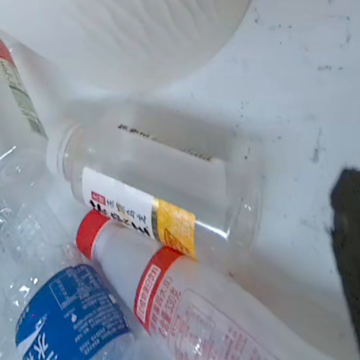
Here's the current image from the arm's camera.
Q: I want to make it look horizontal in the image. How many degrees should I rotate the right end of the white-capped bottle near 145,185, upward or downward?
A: Turn it up by 24°.
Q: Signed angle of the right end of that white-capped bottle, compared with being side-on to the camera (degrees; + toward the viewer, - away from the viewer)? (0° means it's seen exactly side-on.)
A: 24
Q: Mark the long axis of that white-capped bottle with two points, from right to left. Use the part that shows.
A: 255,235 and 48,141
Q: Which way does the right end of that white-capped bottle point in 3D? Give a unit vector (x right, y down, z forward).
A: x=0.89, y=0.29, z=-0.35
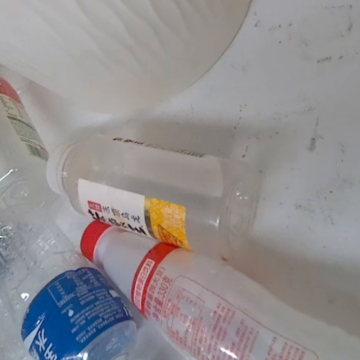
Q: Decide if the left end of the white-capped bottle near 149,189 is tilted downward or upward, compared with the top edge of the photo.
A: Up.
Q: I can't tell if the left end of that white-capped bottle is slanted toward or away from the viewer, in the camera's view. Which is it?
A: Away.
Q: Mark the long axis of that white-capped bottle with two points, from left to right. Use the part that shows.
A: 49,156 and 252,224
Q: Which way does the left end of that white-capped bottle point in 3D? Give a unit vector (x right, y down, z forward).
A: x=-0.87, y=-0.24, z=0.43
